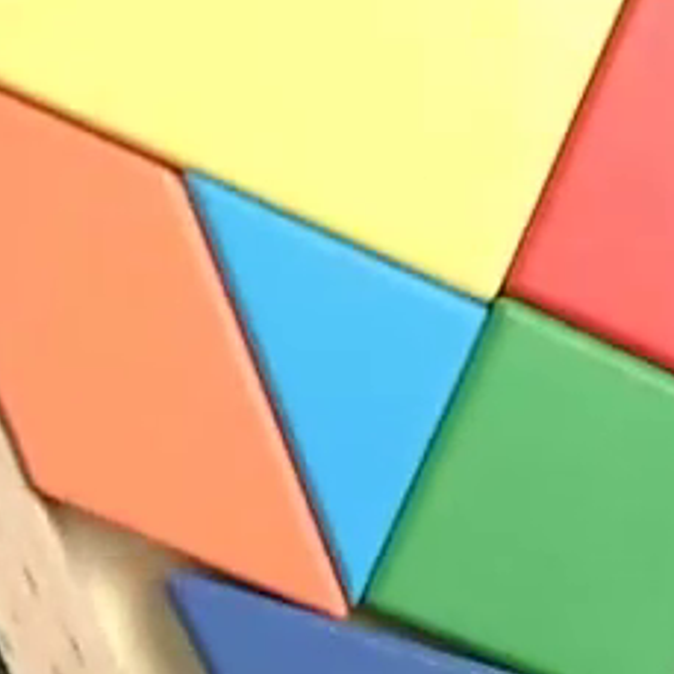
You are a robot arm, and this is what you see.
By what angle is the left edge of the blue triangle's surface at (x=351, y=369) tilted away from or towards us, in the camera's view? 4° towards us
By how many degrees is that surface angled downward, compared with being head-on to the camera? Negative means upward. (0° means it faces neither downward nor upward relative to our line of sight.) -4
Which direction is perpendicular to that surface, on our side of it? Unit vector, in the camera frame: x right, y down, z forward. (0.07, -0.09, -0.99)
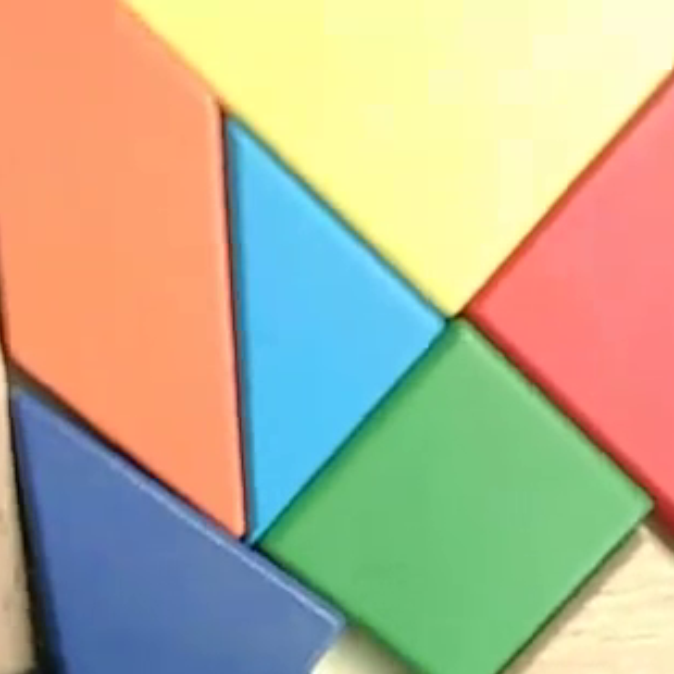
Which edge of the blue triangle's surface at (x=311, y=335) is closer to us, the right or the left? the left edge
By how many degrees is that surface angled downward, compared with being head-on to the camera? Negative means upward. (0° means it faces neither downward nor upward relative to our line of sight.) 5
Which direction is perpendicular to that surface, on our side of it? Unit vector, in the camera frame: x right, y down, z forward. (0.27, 0.08, -0.96)
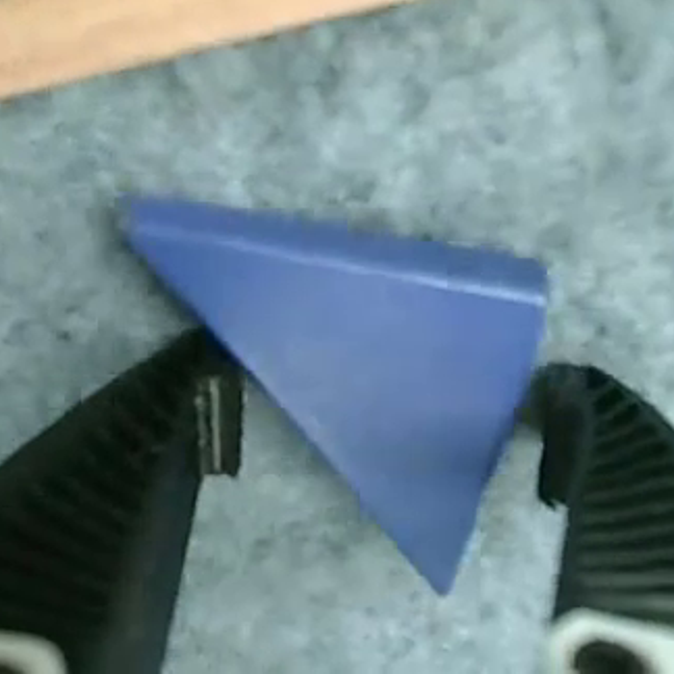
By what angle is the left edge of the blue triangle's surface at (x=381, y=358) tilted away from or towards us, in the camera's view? 1° away from us
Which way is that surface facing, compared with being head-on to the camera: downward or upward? downward
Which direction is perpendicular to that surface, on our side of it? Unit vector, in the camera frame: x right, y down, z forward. (-0.06, 0.56, -0.83)
